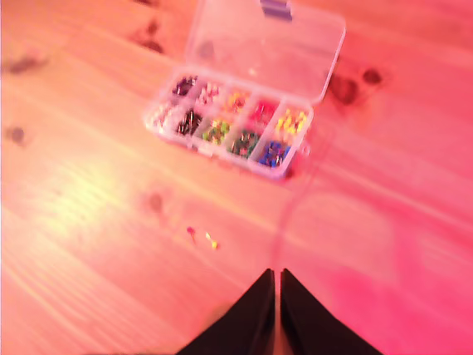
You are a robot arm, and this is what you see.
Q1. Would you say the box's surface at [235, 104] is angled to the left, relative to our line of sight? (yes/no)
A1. yes

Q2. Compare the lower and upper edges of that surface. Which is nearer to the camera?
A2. lower

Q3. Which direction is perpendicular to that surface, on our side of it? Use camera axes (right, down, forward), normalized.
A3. x=-0.18, y=-0.53, z=-0.83

